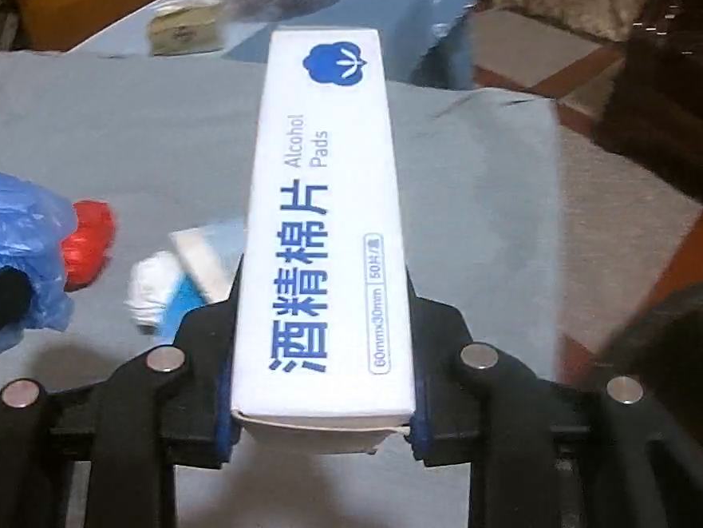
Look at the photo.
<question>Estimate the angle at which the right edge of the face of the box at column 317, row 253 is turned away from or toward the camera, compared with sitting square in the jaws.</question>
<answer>1 deg toward.</answer>
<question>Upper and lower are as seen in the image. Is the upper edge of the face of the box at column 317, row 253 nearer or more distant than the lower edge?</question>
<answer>More distant.</answer>
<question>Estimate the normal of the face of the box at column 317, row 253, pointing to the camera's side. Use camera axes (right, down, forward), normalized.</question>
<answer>(0.04, -0.43, -0.90)</answer>
